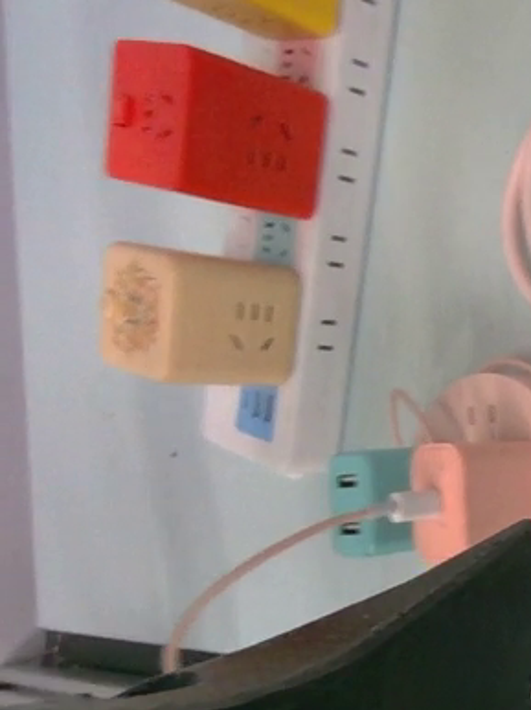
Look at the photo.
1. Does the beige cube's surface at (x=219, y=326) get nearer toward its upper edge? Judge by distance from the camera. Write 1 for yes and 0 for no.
1
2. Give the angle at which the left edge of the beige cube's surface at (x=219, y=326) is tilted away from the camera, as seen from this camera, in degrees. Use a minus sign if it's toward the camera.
-28
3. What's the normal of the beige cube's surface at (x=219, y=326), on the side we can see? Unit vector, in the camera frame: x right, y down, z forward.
x=0.50, y=0.16, z=-0.85
